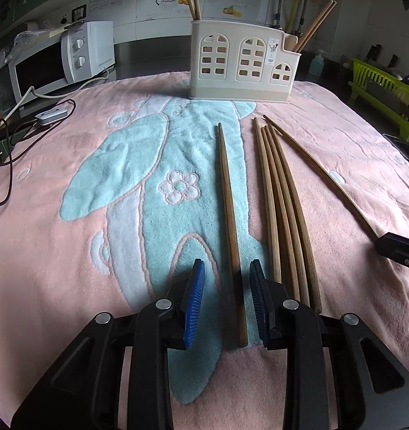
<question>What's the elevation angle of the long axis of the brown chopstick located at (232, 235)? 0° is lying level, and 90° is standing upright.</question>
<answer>1°</answer>
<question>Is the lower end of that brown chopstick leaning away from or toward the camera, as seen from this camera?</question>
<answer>toward</answer>
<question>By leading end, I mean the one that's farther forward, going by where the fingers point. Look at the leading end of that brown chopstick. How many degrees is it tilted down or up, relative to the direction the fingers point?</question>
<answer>up by 38°</answer>
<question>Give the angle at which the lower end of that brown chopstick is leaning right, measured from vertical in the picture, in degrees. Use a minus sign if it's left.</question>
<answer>6</answer>
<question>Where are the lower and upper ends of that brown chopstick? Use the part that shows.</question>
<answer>(243, 347) and (219, 123)</answer>
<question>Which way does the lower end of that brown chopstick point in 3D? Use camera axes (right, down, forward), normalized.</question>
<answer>(0.01, 0.81, -0.59)</answer>
